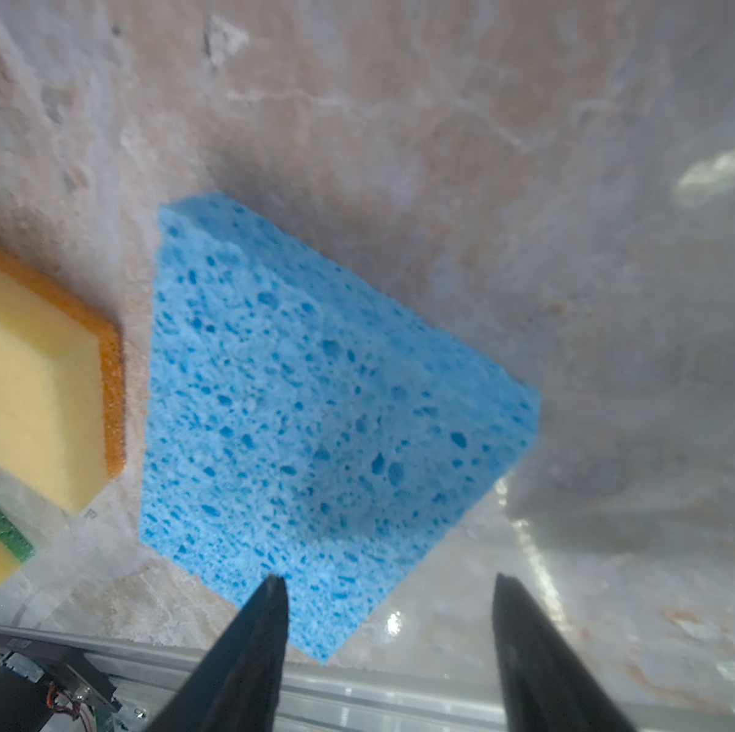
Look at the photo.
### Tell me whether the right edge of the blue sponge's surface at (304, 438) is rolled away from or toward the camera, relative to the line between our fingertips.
Toward.

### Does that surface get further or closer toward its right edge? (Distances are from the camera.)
Closer.

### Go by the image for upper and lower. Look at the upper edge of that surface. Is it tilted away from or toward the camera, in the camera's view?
Toward.

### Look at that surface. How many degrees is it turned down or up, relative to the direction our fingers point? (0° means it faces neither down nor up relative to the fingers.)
5° down.

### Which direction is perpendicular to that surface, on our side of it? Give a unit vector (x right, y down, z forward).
[-0.37, 0.49, -0.79]

